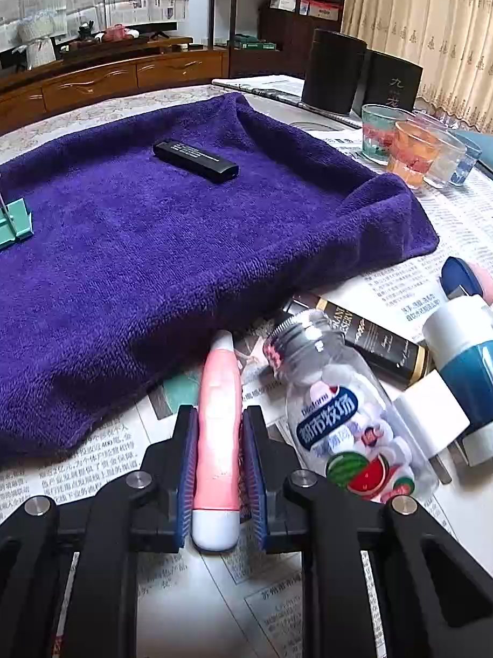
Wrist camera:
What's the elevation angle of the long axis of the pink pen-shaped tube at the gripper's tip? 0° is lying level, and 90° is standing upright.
3 deg.
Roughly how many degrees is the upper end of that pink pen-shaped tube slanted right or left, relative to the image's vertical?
3 deg right.
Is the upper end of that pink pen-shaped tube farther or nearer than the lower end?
Farther.
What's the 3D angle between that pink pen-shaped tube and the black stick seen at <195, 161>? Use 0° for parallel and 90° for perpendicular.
51 deg.
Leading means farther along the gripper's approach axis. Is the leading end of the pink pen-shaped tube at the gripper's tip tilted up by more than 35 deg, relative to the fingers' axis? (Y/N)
Y
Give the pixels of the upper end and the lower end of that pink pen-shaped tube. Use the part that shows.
<224, 331> and <214, 553>
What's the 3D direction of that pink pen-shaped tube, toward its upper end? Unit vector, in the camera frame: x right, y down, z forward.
[0.00, -0.85, 0.52]
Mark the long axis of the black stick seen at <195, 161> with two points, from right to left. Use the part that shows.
<236, 178> and <154, 145>
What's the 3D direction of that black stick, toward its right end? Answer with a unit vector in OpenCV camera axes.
[0.77, 0.56, -0.30]
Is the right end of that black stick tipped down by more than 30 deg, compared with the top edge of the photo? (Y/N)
N
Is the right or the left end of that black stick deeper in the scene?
Left.
